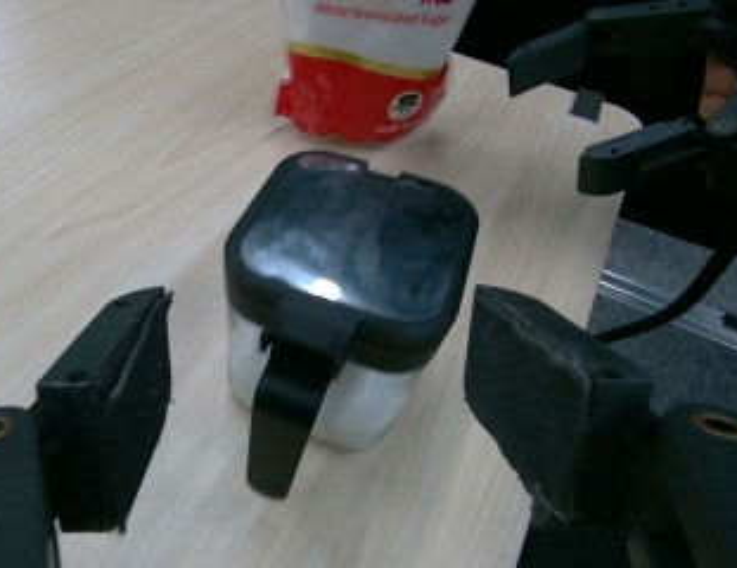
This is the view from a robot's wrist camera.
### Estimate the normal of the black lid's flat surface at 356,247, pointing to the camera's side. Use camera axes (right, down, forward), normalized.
[0.18, -0.61, -0.77]

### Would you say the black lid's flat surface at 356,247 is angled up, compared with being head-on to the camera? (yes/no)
Yes

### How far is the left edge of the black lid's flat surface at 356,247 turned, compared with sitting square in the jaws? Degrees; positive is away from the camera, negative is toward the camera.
-3

